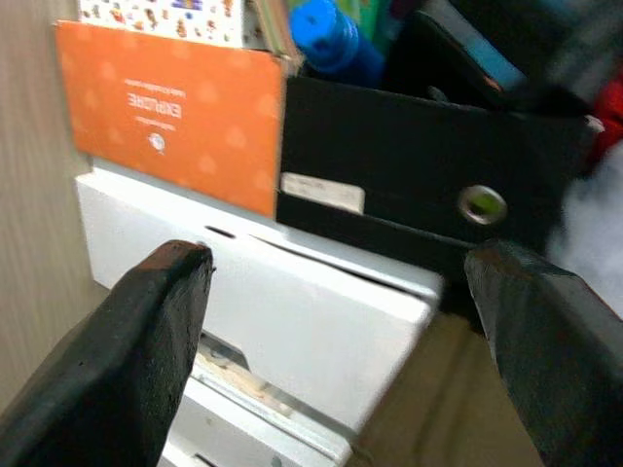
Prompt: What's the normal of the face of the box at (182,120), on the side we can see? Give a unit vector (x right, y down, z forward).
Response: [-0.46, 0.34, -0.82]

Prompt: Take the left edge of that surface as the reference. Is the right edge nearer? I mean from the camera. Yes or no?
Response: Yes

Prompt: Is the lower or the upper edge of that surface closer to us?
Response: The upper edge

